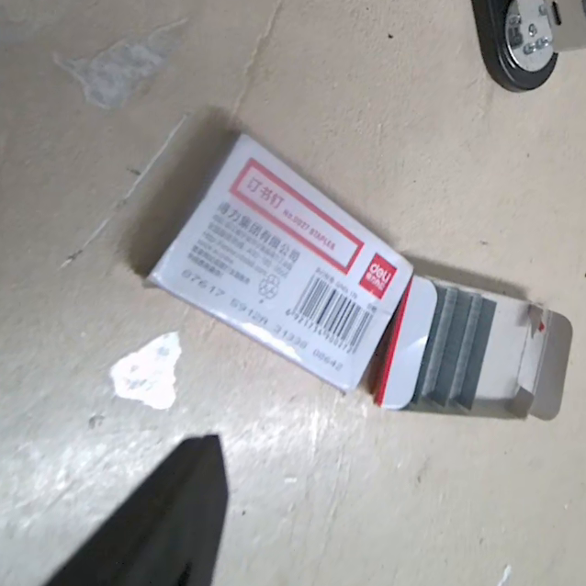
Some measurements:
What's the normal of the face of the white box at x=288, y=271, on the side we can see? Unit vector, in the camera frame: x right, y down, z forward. (0.46, 0.23, -0.86)
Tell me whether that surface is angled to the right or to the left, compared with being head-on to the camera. to the right
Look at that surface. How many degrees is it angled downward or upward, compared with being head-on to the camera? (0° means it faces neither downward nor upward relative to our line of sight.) downward by 13°
